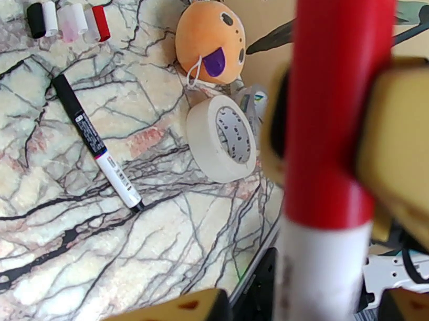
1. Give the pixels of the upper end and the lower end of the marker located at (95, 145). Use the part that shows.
(56, 76) and (140, 211)
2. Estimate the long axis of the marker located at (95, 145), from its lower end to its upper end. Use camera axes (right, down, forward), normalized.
[-0.52, -0.81, -0.28]
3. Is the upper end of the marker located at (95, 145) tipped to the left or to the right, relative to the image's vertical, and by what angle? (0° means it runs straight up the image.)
32° left
